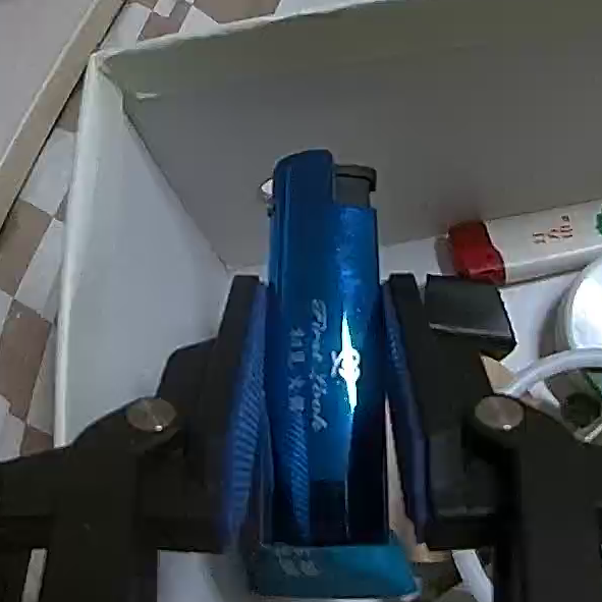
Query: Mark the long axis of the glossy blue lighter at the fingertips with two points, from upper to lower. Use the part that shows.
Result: (313, 150) and (336, 545)
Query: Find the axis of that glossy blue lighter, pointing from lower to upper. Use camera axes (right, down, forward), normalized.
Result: [-0.04, -0.94, 0.33]
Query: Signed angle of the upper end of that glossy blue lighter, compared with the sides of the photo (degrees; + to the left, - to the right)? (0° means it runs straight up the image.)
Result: 3
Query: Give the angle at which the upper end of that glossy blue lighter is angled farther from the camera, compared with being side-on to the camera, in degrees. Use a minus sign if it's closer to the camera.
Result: 16
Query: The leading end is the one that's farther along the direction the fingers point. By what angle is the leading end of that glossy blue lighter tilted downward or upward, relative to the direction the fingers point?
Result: up by 41°
